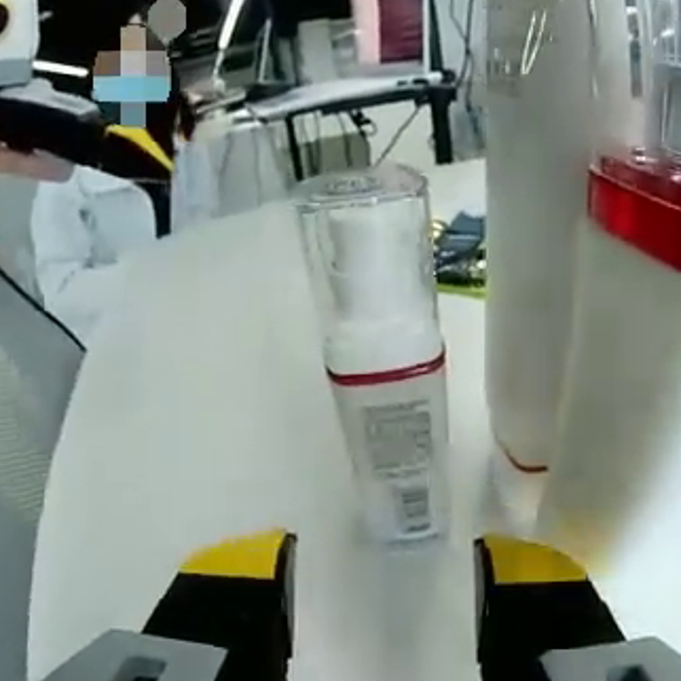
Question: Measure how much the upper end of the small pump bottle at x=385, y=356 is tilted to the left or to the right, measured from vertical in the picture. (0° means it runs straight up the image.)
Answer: 9 deg left.

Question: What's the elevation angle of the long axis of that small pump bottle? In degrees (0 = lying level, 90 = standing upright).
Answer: 86 deg.

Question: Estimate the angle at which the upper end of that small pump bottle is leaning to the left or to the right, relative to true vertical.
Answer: 1 deg left.

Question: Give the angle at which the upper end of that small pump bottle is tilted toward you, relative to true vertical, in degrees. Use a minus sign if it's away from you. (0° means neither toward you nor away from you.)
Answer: -4

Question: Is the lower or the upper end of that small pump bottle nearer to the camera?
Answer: Upper.

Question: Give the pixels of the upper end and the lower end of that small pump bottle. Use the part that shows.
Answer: x=356, y=168 and x=414, y=543

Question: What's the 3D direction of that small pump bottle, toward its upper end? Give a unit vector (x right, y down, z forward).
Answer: x=-0.18, y=-0.86, z=-0.48

